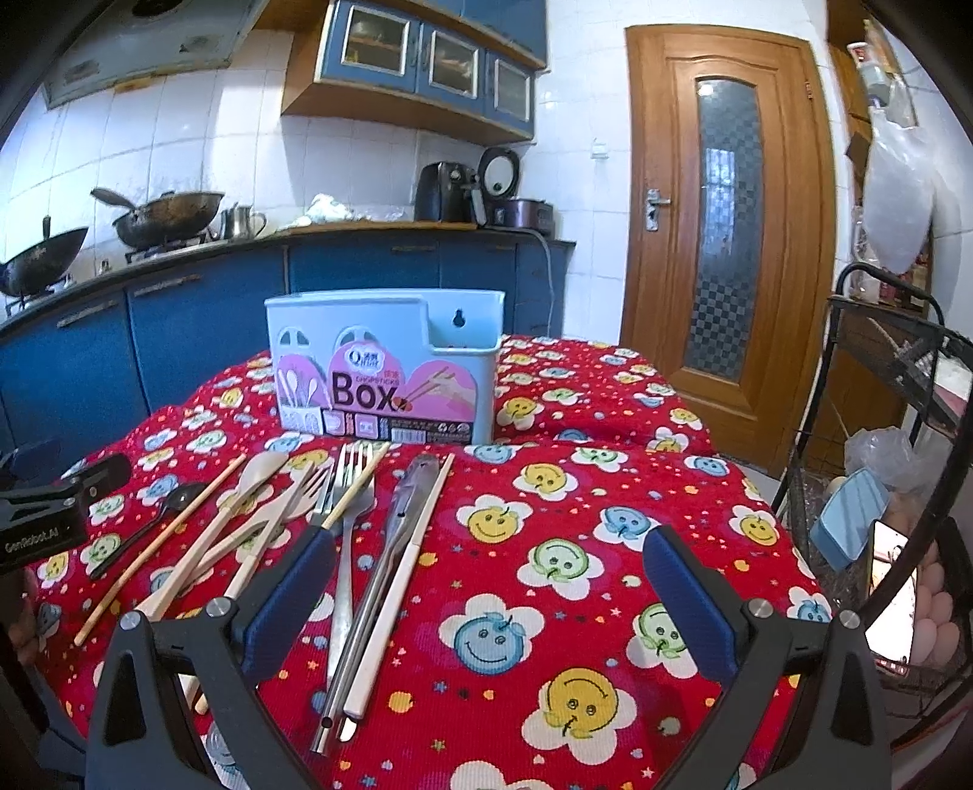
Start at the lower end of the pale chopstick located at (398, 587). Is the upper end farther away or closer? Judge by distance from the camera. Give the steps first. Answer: Ends: upper (450, 453); lower (350, 718)
Axis, lower to upper (right, down, forward): [0.13, -0.38, 0.91]
Result: farther away
